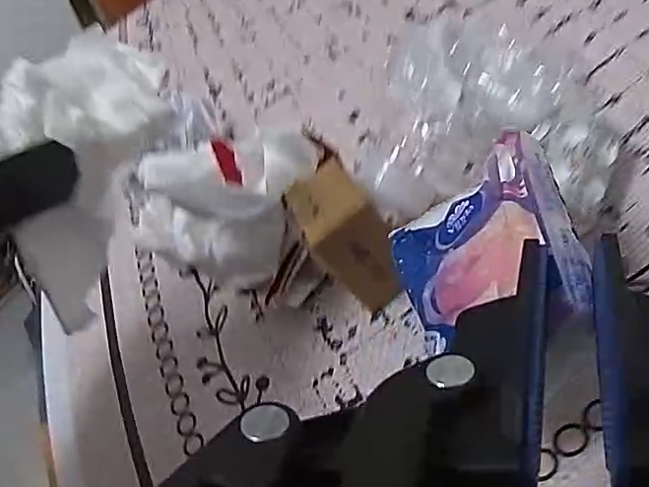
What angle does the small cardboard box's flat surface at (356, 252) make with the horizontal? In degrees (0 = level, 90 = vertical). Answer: 89°
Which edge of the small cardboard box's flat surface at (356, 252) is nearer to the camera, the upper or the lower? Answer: upper
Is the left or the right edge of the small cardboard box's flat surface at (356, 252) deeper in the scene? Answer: right
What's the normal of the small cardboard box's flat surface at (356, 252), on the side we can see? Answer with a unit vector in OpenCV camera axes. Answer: [0.38, 0.56, -0.73]
